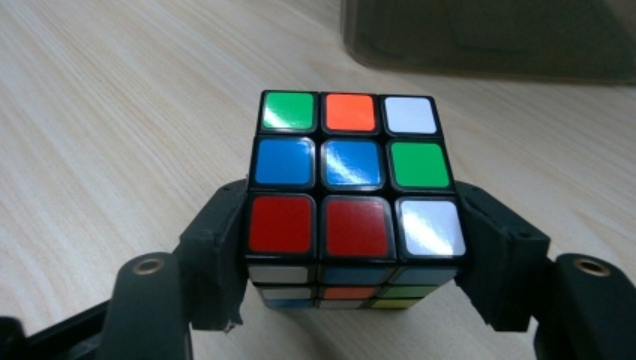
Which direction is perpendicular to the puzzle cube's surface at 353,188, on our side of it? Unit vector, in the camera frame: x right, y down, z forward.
(0.02, -0.52, -0.85)
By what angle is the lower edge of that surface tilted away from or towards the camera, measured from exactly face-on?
30° towards the camera
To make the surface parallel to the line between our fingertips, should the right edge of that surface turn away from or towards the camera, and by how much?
Turn it 1° towards the camera
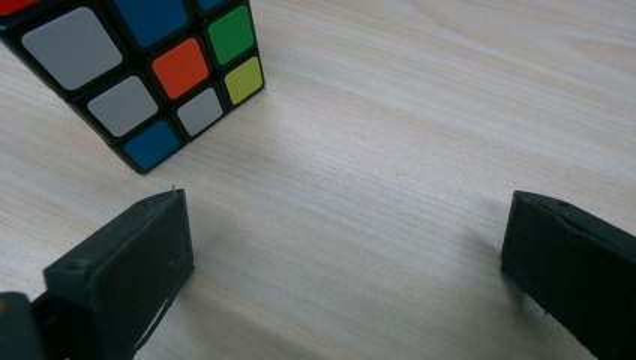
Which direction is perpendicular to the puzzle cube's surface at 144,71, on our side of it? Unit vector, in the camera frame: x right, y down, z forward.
(0.74, 0.59, -0.33)
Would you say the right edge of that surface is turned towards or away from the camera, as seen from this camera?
Away from the camera
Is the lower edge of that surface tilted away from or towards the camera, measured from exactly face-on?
Away from the camera
